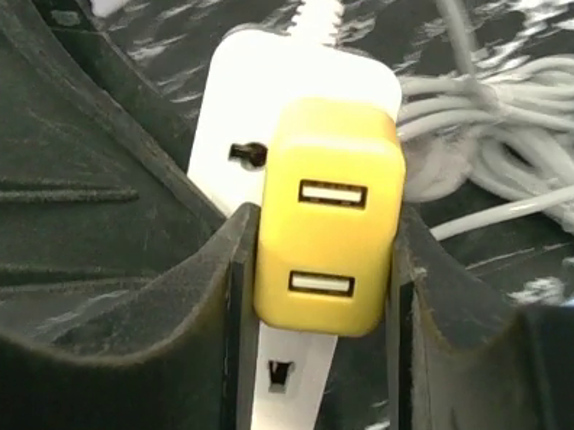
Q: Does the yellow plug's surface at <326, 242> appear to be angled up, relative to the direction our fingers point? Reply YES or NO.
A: YES
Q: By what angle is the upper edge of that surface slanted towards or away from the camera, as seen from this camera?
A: 17° towards.
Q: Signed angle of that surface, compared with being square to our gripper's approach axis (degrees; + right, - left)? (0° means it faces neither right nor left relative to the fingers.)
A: 1
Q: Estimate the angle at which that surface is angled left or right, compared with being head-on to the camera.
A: 2° left.
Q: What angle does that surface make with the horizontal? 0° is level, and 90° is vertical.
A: 38°.
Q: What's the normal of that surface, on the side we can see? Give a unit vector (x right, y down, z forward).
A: (-0.09, 0.26, -0.96)
